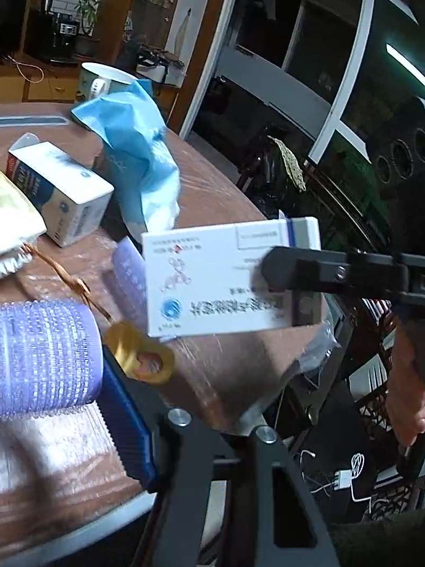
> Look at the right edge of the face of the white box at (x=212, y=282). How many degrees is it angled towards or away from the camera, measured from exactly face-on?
4° away.
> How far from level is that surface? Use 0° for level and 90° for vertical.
56°.
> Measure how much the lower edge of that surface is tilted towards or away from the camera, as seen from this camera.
2° away.
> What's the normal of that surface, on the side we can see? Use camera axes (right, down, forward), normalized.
x=0.07, y=0.04, z=-1.00
